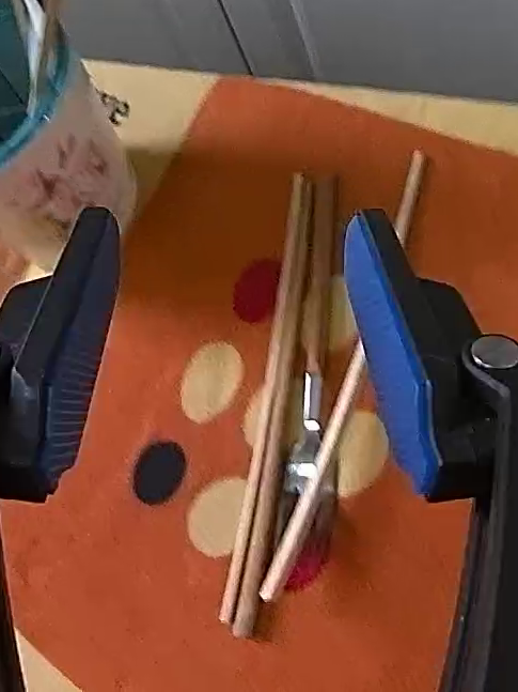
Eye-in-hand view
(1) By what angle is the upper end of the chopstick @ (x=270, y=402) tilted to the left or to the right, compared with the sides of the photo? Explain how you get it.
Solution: Ends: upper (x=304, y=174); lower (x=228, y=624)
Result: 10° right
